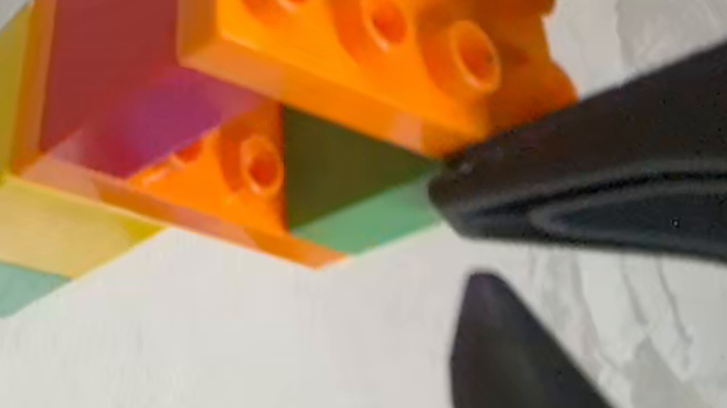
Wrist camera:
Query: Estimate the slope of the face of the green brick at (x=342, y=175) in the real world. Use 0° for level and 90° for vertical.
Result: 85°
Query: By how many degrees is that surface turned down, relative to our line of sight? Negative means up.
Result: 13
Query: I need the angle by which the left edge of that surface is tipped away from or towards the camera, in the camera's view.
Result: away by 43°
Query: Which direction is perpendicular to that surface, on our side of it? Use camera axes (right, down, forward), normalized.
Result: x=-0.66, y=0.19, z=-0.73
